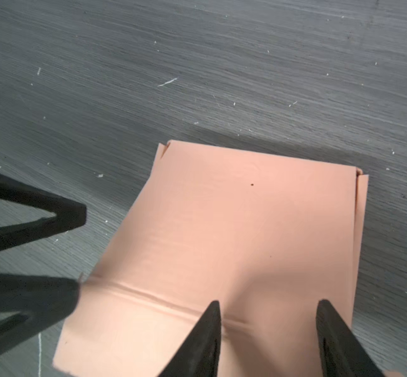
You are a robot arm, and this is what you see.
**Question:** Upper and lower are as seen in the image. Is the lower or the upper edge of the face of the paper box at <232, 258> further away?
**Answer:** Upper

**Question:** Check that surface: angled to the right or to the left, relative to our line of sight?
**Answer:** Left

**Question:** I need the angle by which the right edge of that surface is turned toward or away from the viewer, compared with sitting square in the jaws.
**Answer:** Toward by 5 deg

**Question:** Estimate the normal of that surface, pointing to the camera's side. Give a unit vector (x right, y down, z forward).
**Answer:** (-0.33, -0.51, -0.80)

